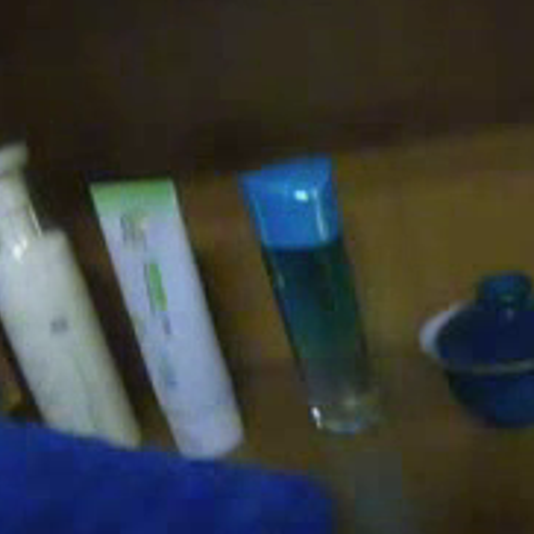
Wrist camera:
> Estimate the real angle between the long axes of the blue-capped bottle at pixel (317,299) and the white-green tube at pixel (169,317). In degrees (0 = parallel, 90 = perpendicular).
8 deg
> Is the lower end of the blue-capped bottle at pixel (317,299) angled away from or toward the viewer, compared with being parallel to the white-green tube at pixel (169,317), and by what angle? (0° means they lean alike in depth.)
Away by 8 deg
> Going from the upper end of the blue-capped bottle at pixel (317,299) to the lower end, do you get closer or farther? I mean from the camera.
Farther
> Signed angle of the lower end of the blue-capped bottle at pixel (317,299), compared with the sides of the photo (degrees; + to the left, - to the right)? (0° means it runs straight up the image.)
-14
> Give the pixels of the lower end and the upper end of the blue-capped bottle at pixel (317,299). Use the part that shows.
(353,435) and (283,163)
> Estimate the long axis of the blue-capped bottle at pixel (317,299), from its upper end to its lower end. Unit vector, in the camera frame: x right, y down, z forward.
(0.22, 0.90, 0.38)
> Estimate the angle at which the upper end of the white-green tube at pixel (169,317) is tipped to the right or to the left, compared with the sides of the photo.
Left by 18 deg
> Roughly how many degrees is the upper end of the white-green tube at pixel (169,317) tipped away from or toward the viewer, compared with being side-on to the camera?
Toward by 17 deg
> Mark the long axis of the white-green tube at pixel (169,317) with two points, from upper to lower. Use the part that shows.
(127,175) and (217,458)
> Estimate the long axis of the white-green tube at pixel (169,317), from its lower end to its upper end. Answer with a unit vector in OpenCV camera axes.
(-0.22, -0.94, -0.25)
